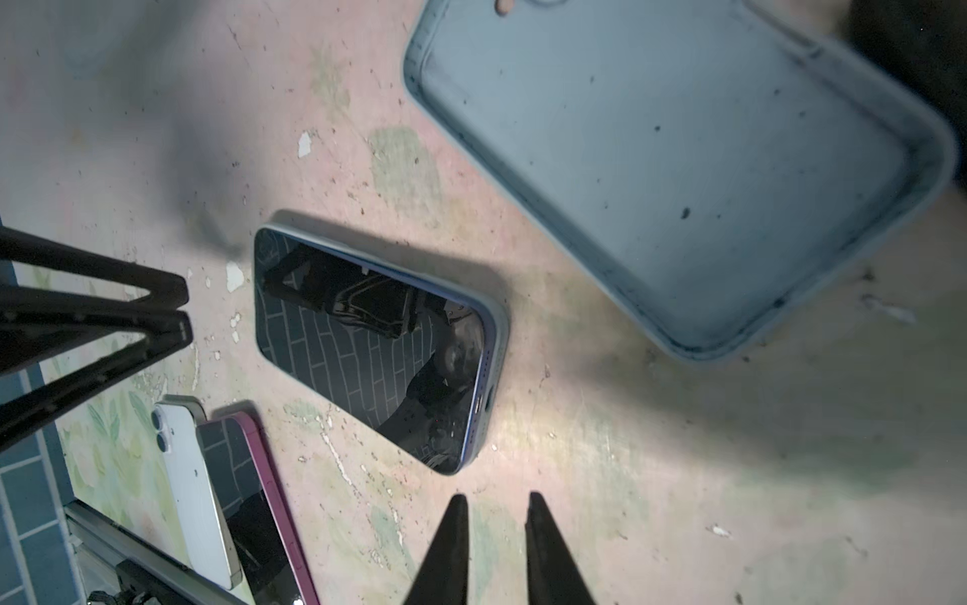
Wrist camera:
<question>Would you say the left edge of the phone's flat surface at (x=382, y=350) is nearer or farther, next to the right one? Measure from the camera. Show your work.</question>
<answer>Normal (right, down, forward): (-0.48, 0.15, -0.87)
Result: farther</answer>
